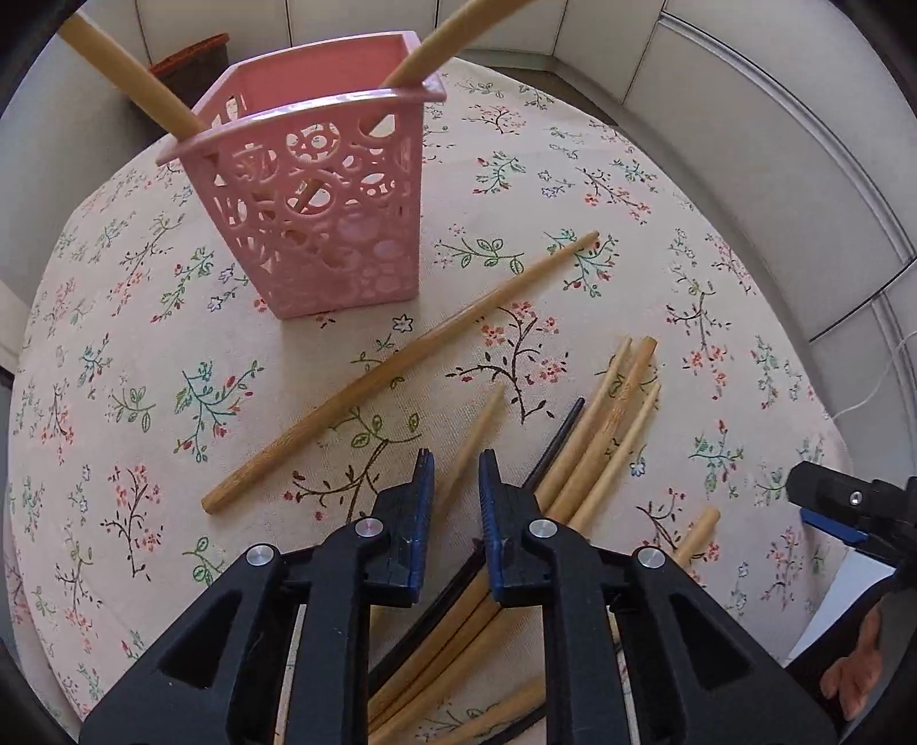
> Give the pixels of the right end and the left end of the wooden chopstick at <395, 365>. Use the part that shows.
<597, 233> and <204, 508>
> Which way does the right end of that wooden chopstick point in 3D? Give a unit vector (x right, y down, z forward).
x=0.76, y=-0.56, z=0.32
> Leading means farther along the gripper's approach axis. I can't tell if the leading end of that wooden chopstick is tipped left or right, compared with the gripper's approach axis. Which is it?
Right.
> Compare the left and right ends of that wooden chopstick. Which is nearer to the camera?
The left end.
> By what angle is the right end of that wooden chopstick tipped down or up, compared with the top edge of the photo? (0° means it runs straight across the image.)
Up by 35°.
